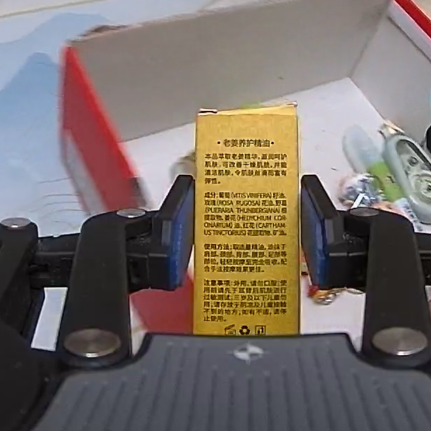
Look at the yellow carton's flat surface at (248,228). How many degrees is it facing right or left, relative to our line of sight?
left by 1 deg

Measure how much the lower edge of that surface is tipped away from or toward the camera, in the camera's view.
toward the camera by 1 deg

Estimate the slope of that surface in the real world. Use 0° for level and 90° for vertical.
32 deg

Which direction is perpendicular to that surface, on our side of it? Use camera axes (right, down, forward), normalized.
x=-0.08, y=-0.04, z=-1.00

